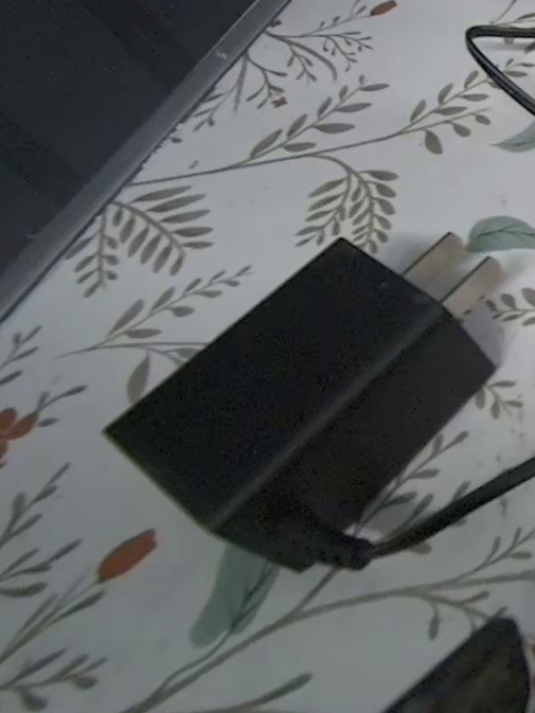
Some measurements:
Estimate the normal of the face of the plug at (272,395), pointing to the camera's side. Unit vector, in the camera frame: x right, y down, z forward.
(-0.52, -0.50, -0.70)
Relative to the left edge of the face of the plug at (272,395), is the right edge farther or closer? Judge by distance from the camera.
Closer
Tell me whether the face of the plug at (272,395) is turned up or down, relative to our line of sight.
Up
